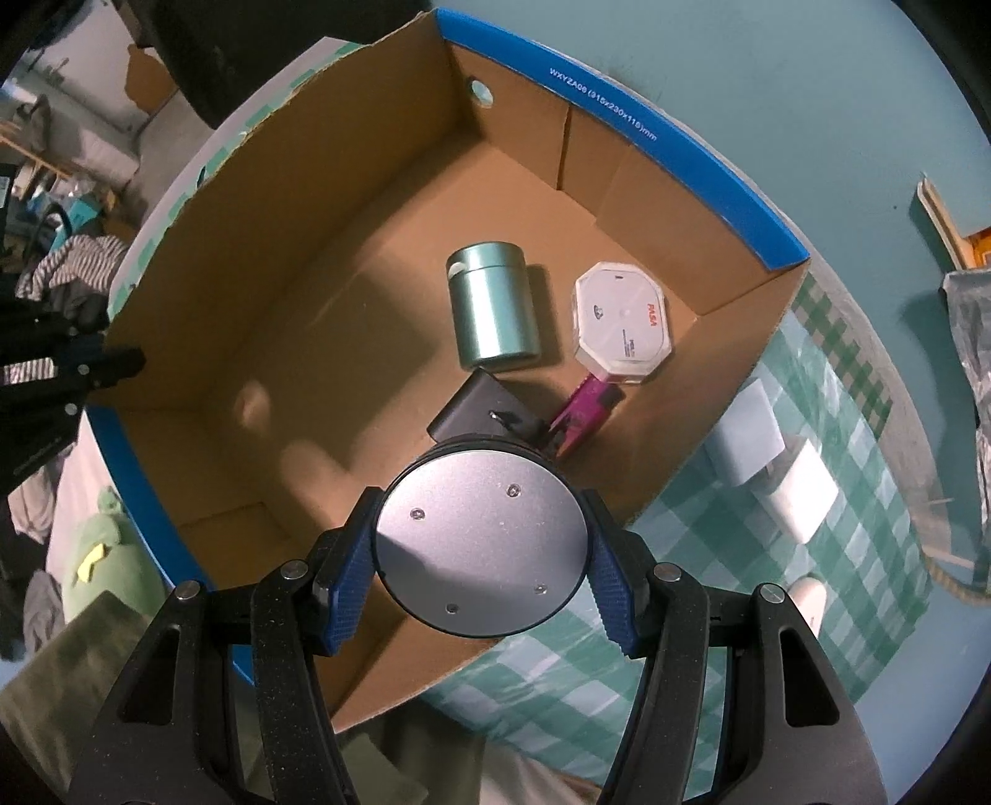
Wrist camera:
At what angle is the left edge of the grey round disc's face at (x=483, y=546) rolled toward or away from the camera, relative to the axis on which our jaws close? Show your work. Normal (right, down, forward): x=0.01, y=-0.02, z=-1.00
Line between the fingertips: x=1.00, y=0.00, z=0.04
Result: Away by 2 deg
